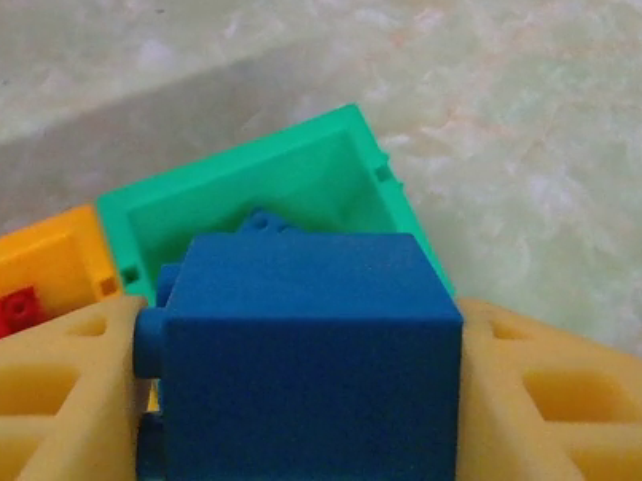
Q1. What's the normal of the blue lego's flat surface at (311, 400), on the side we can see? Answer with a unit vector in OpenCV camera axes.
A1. [0.09, 0.32, -0.94]

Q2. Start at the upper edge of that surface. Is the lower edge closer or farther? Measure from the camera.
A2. farther

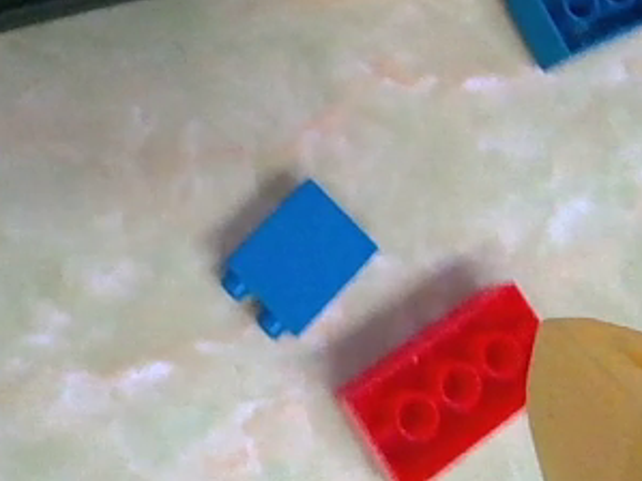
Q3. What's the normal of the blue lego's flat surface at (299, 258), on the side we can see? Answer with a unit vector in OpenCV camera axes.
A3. [0.21, -0.08, -0.97]

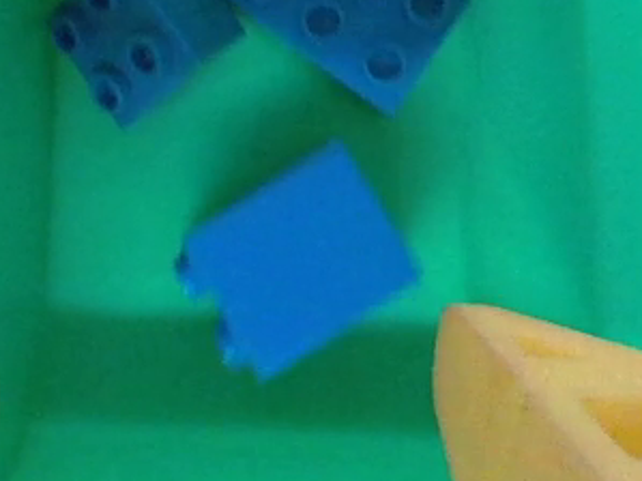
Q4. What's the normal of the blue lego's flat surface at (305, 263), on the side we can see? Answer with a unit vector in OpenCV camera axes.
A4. [0.06, 0.12, -0.99]

